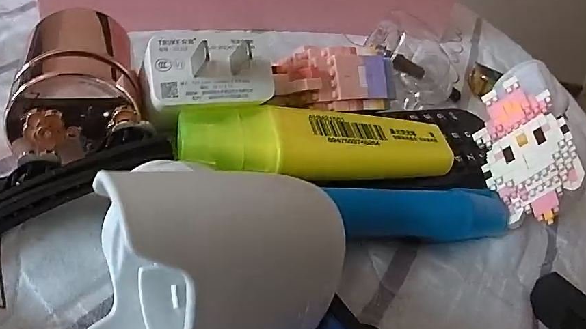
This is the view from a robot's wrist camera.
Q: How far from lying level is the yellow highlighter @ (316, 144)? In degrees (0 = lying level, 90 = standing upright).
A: 4 degrees
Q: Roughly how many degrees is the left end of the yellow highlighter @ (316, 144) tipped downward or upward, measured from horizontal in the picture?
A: up by 4 degrees
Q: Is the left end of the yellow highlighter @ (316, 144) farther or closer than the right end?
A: closer
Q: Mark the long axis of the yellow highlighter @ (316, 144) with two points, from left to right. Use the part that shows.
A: (177, 135) and (453, 156)
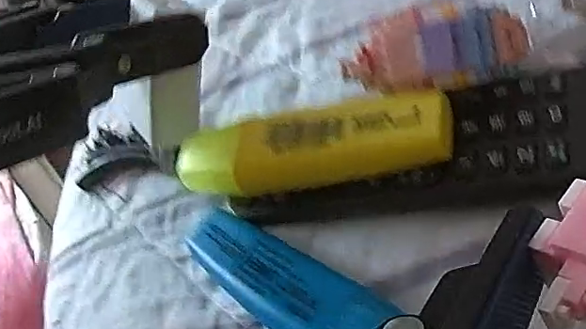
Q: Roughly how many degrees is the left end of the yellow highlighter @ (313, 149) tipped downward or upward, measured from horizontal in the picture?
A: down by 10 degrees
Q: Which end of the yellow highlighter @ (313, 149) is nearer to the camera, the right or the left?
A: right
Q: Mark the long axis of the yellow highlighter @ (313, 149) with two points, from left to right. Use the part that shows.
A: (177, 173) and (453, 123)
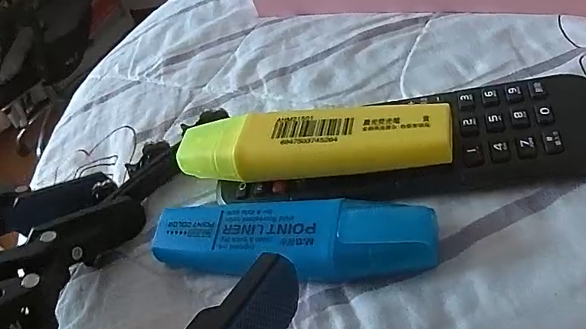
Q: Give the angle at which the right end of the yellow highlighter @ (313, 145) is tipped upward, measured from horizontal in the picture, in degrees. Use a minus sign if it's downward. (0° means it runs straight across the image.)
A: 4
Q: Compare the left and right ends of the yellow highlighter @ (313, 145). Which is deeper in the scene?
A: left
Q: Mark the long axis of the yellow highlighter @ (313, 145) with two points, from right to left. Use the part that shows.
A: (452, 134) and (176, 155)
